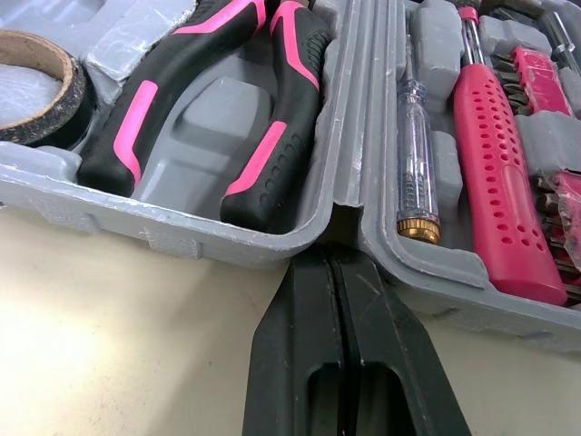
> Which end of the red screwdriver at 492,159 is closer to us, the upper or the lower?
The lower end
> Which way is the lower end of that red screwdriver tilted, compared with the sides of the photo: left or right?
Right
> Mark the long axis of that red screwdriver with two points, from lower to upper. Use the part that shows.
521,307 and 461,8
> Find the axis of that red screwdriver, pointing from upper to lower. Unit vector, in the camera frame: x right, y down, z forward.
x=-0.16, y=0.82, z=-0.54
